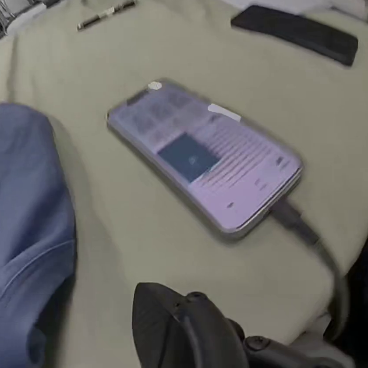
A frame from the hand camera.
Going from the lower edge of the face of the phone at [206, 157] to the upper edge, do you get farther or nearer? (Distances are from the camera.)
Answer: farther
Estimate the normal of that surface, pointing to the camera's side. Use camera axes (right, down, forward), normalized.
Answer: (-0.10, -0.57, -0.82)
